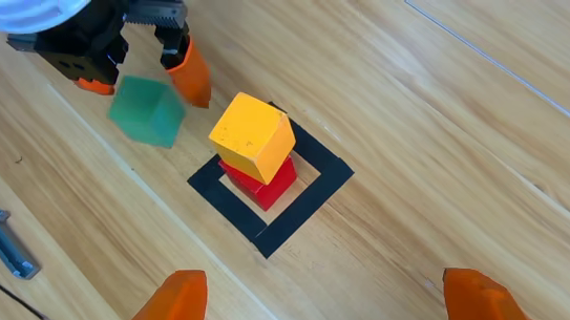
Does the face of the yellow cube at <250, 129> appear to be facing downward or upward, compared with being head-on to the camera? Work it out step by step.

Normal (right, down, forward): [-0.17, -0.46, -0.87]
Result: Upward.

